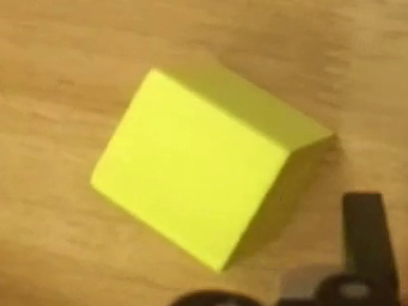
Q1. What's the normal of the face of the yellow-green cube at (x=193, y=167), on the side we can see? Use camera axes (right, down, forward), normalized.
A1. (-0.37, -0.02, -0.93)

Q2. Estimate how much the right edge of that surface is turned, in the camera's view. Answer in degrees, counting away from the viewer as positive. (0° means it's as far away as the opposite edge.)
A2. -23

